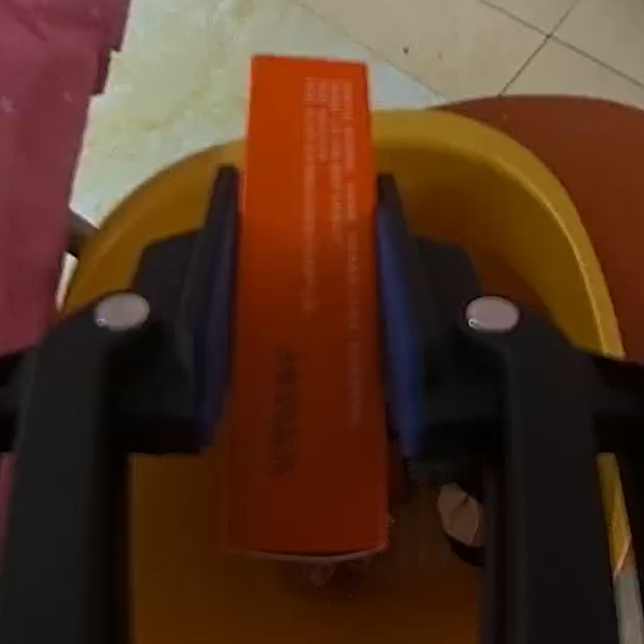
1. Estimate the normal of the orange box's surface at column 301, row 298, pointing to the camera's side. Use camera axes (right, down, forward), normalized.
x=0.13, y=-0.29, z=-0.95
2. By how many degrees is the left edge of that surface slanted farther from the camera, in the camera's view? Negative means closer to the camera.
-6
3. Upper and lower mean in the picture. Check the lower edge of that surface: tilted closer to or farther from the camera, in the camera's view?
closer
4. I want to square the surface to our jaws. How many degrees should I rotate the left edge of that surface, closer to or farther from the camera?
turn it farther from the camera by 6 degrees
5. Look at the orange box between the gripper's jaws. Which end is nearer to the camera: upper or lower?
lower
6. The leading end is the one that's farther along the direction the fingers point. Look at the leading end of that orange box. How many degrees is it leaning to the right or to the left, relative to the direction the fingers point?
right by 1 degree
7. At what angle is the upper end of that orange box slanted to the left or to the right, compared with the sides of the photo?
0 degrees
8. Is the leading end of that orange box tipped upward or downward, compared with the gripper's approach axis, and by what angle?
up by 33 degrees
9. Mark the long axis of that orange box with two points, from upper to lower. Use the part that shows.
column 309, row 55 and column 305, row 560
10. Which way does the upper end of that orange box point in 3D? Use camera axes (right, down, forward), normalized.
x=0.00, y=-0.96, z=0.29
